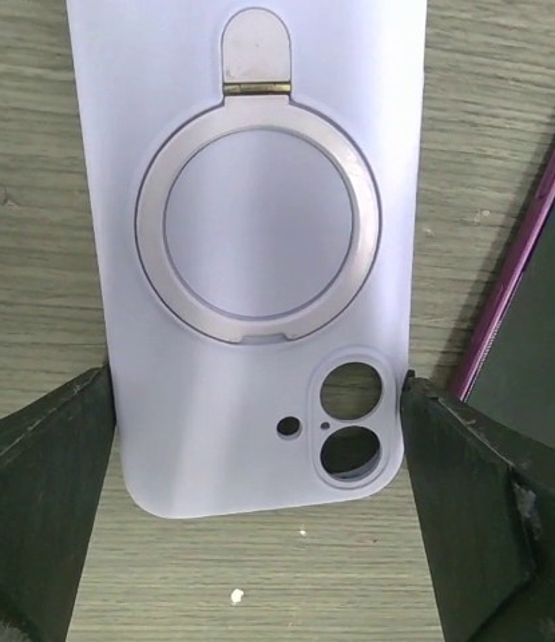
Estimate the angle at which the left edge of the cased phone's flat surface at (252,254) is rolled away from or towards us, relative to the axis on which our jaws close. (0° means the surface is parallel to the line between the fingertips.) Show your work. Normal (right, down, forward): [0.13, 0.27, -0.95]
Line between the fingertips: [1.00, 0.01, 0.02]
Result: towards us by 7°
